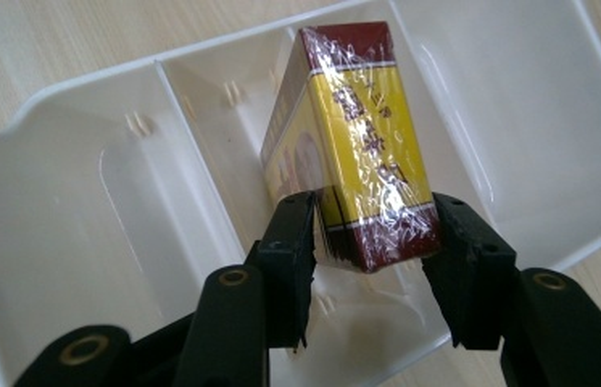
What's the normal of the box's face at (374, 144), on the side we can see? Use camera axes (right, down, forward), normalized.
(0.13, -0.10, -0.99)
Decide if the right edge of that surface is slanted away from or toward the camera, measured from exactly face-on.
away
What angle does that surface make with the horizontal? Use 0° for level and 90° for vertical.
2°
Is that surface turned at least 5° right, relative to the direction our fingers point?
yes
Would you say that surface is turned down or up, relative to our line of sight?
up
